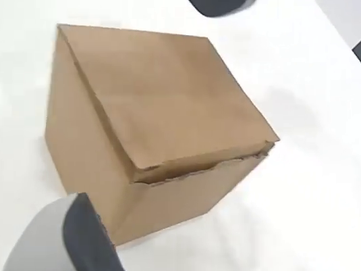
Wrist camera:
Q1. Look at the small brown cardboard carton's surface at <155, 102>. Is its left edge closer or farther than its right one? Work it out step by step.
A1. Normal (right, down, forward): (0.33, -0.62, -0.71)
Result: closer

